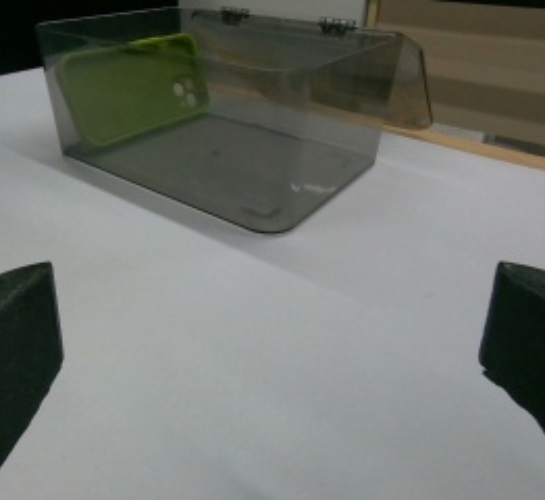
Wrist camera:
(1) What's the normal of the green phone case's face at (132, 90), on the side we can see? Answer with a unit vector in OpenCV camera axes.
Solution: [-0.55, 0.45, -0.70]
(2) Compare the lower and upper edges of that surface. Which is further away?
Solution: Lower.
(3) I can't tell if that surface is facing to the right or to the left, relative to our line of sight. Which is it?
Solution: Left.
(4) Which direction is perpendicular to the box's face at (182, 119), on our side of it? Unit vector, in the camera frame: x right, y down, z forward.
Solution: [-0.55, 0.45, -0.71]
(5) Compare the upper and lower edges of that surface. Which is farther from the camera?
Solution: Lower.
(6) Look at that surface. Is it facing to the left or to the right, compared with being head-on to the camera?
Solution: Left.
